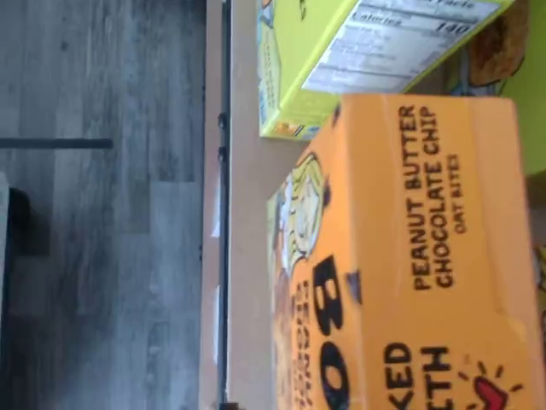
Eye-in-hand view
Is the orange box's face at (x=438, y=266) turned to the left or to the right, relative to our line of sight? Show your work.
Normal (right, down, forward): [0.10, -0.17, -0.98]
Result: right
